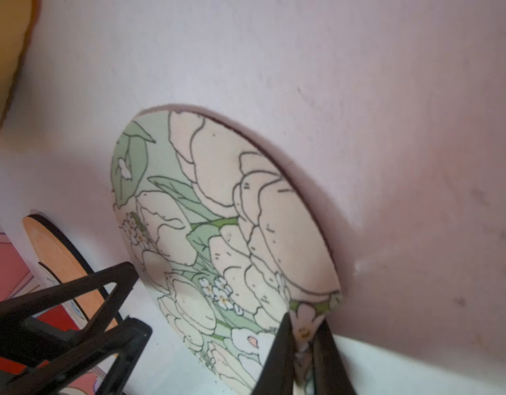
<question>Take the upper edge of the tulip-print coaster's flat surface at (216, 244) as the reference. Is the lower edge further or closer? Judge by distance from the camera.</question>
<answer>further</answer>
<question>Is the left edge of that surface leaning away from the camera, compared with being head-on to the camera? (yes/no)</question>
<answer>yes</answer>
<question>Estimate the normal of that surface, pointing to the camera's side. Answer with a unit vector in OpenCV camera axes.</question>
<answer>[-0.63, 0.38, -0.67]</answer>
